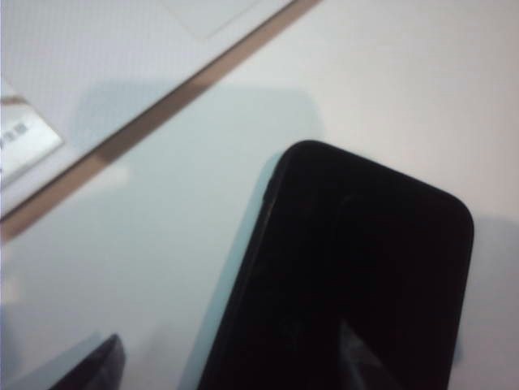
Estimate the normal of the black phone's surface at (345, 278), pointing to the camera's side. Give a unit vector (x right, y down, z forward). [0.21, -0.17, -0.96]
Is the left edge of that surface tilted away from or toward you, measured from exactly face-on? Toward me.
